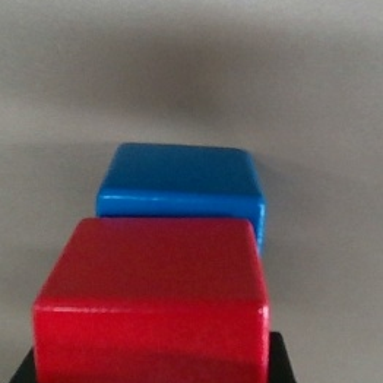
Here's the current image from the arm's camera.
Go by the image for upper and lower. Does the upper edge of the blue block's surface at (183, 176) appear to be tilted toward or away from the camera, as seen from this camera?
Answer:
away from the camera
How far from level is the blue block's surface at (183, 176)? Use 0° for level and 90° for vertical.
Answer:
89°
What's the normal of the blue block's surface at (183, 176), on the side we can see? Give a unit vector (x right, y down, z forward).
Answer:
[0.05, -0.92, -0.39]
